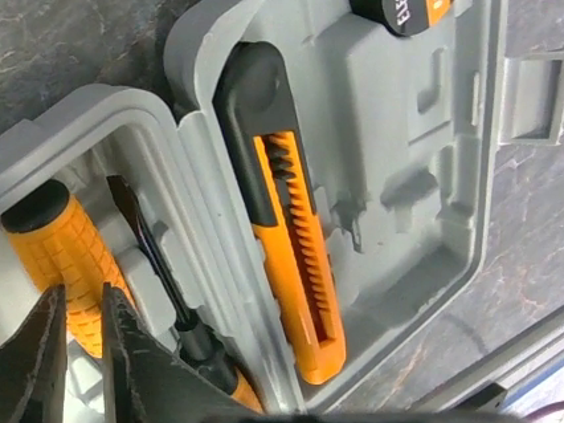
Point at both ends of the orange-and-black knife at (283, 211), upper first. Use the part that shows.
(238, 46) and (328, 382)
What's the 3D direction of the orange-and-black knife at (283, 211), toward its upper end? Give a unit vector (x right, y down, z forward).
x=-0.18, y=-0.69, z=-0.70
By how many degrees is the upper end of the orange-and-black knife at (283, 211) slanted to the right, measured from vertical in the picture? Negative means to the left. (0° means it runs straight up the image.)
-15
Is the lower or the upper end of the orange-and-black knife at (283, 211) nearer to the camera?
The upper end
